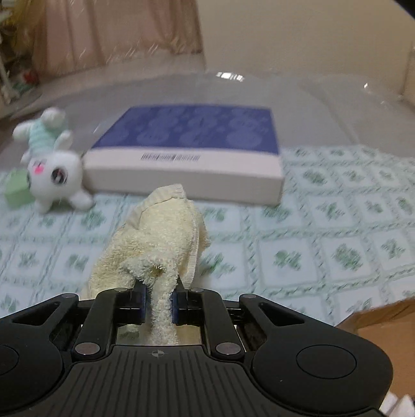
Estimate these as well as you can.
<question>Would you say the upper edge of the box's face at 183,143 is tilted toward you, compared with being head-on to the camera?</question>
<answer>No.</answer>
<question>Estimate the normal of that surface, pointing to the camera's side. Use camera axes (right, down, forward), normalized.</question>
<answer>(-0.03, -0.70, -0.72)</answer>
